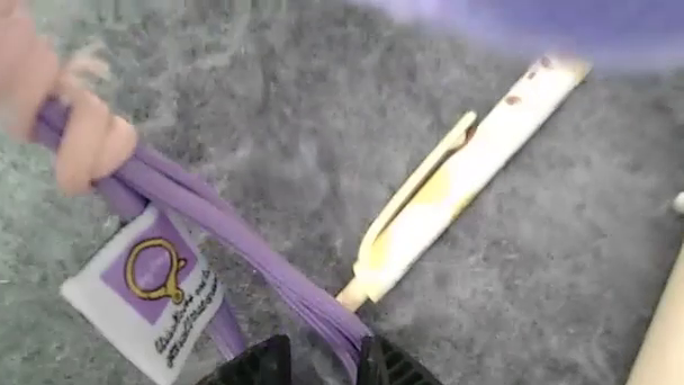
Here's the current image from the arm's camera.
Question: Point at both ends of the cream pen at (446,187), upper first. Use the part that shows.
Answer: (573,52) and (340,300)

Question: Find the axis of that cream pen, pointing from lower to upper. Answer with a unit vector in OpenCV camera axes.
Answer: x=0.68, y=-0.73, z=0.04

